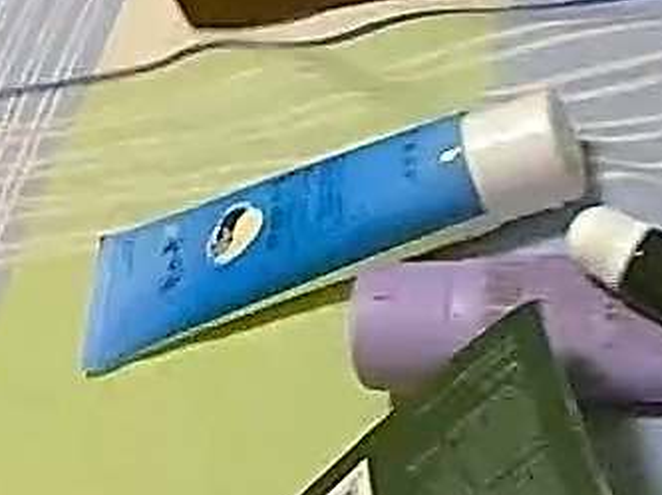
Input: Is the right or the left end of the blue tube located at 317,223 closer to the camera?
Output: The right end.
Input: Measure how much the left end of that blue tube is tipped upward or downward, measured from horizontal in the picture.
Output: Downward by 20°.
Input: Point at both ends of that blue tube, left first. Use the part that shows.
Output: 64,318 and 573,131
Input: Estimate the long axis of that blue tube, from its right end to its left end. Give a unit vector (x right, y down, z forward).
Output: (-0.84, 0.30, 0.46)
